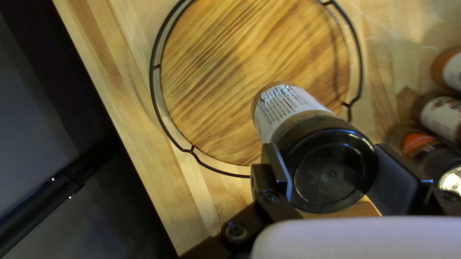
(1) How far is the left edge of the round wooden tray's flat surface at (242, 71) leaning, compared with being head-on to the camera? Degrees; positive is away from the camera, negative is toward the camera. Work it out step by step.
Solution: Normal (right, down, forward): (-0.05, 0.36, -0.93)
Result: 1
